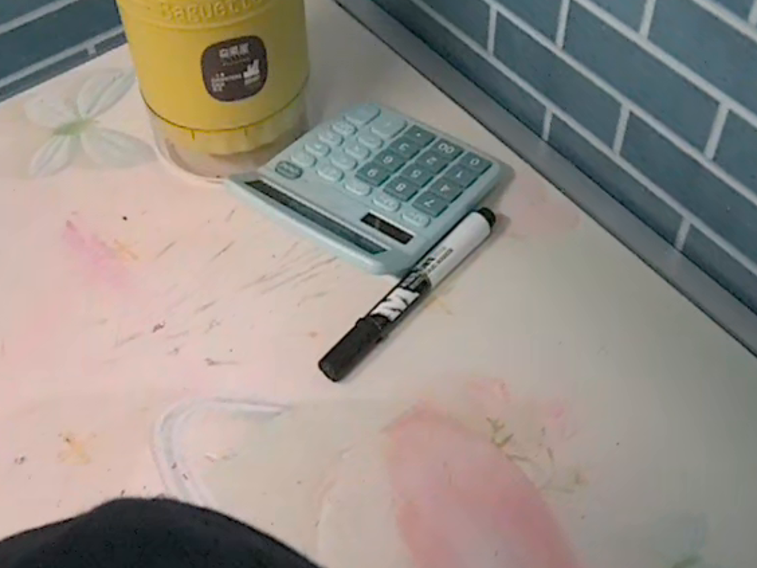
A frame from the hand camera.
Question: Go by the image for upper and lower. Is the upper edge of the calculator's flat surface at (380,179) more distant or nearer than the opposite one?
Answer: More distant

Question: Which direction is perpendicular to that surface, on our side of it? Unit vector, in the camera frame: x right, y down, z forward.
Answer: x=0.02, y=-0.71, z=-0.71

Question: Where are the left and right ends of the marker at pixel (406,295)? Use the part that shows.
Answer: (323,375) and (491,212)

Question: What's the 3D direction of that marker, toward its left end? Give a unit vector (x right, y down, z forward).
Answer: x=-0.68, y=0.60, z=-0.42

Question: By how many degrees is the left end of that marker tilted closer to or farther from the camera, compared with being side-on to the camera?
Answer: Closer to the camera by 26°

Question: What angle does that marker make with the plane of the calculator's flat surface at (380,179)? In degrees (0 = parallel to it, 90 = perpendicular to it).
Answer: 8°

